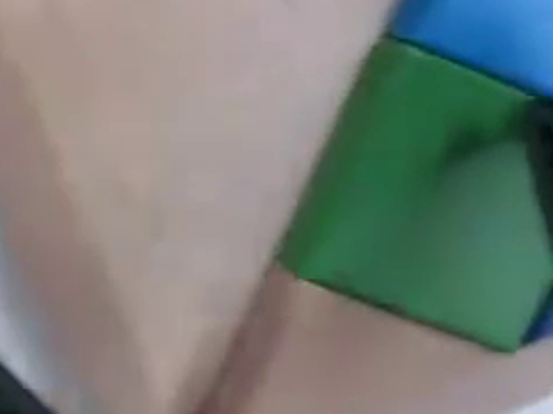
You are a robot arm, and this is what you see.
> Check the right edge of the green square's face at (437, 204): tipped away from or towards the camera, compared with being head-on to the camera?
Away
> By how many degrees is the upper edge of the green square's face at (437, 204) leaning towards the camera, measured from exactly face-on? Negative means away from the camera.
23
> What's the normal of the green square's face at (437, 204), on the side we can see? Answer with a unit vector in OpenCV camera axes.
x=0.40, y=0.35, z=-0.84
